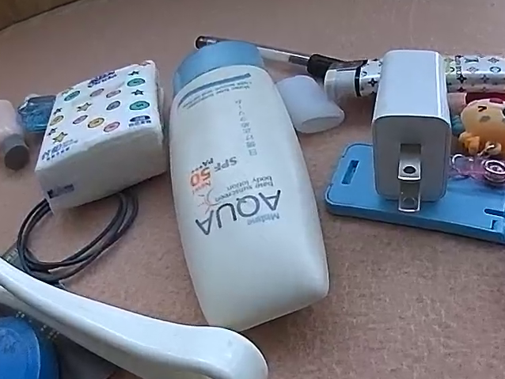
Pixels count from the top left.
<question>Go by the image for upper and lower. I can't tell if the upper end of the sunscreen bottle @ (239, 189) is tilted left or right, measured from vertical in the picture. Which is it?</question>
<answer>left</answer>
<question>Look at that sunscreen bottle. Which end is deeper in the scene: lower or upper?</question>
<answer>upper</answer>
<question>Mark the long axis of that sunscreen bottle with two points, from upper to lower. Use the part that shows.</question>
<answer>(216, 55) and (268, 323)</answer>
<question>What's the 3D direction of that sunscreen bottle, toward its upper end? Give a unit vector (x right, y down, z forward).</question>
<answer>(-0.16, -0.72, 0.67)</answer>
